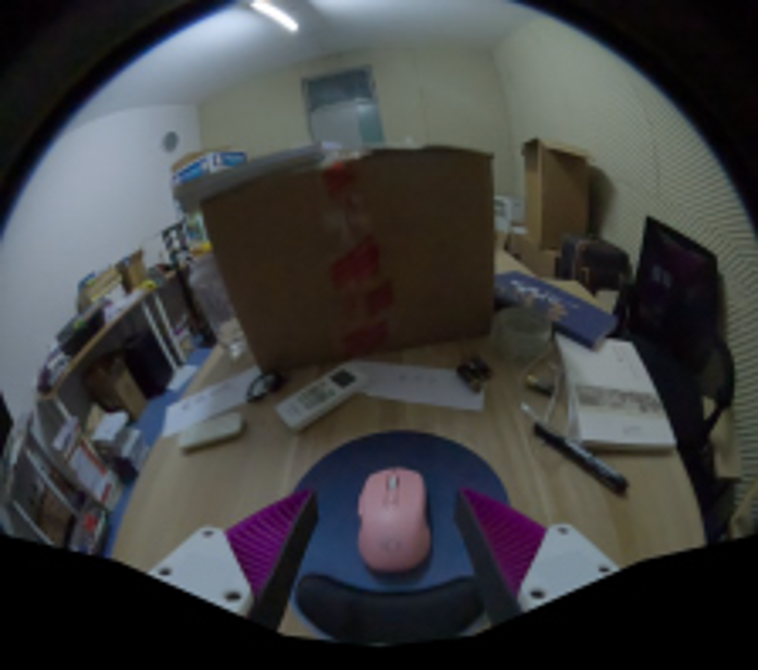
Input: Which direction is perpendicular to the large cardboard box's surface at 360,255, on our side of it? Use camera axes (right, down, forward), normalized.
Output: [0.10, 0.50, -0.86]
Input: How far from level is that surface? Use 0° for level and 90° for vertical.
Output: 90 degrees
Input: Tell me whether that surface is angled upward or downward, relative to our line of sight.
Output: down
